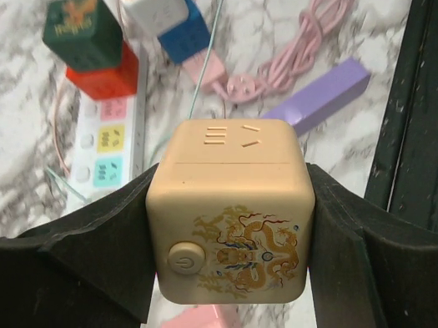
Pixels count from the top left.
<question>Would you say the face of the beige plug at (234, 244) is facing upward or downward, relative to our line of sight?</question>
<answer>downward</answer>
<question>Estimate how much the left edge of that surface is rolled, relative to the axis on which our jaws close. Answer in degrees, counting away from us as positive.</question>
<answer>0</answer>
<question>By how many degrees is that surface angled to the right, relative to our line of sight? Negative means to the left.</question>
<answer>-3</answer>
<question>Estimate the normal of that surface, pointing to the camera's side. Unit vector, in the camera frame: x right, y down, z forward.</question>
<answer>x=-0.08, y=0.53, z=-0.84</answer>
